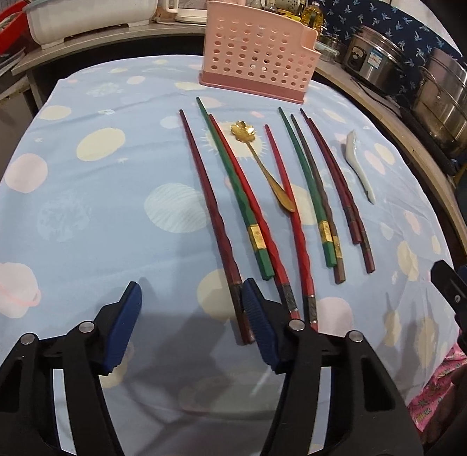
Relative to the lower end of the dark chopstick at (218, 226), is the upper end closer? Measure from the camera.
No.
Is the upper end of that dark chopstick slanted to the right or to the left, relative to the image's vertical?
To the left.
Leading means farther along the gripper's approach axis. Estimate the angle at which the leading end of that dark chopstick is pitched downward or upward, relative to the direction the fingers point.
45 degrees upward.
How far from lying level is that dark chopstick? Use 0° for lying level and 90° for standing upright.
0 degrees.
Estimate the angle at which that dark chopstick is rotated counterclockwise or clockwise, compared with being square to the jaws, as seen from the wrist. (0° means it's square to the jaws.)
15 degrees counterclockwise.
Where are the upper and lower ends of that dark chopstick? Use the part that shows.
(181, 109) and (249, 343)
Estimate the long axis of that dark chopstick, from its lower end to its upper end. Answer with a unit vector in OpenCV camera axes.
[-0.28, -0.85, 0.44]
